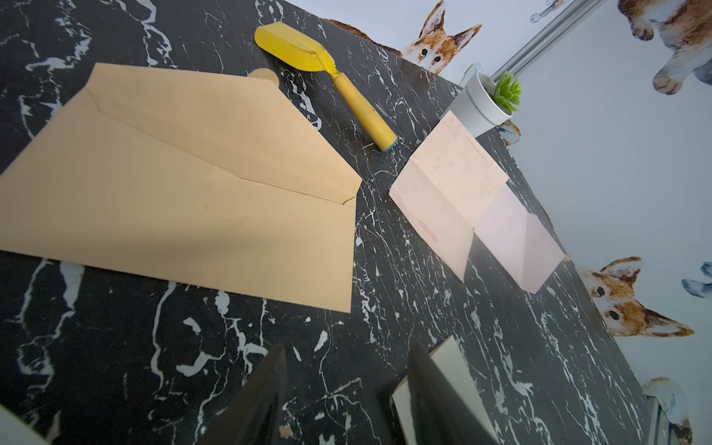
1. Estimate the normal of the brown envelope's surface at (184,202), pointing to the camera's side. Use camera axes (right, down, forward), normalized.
(0.55, -0.39, -0.74)
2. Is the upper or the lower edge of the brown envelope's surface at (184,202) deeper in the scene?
Upper
